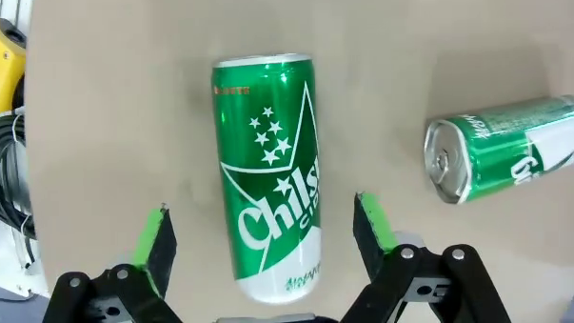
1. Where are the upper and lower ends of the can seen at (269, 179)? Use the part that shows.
(258, 56) and (281, 303)
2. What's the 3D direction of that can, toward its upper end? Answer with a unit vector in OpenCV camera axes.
x=-0.07, y=-0.94, z=-0.33
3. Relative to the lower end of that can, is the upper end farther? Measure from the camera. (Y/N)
N
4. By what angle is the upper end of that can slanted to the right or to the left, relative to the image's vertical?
5 degrees left
